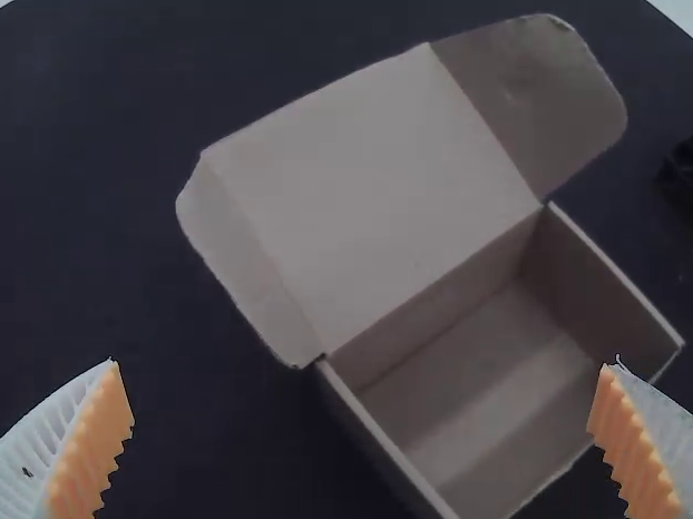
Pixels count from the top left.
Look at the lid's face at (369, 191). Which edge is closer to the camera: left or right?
Left.
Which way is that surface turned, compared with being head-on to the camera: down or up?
Up.
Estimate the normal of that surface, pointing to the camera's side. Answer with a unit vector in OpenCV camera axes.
x=0.23, y=-0.18, z=-0.96
